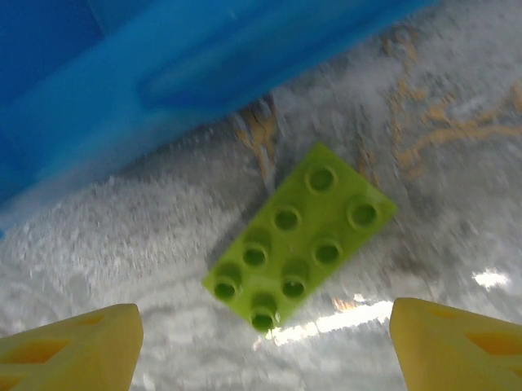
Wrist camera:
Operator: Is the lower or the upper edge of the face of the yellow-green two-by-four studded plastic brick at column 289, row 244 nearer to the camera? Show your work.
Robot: Normal (right, down, forward): (-0.22, 0.17, -0.96)
Result: the upper edge
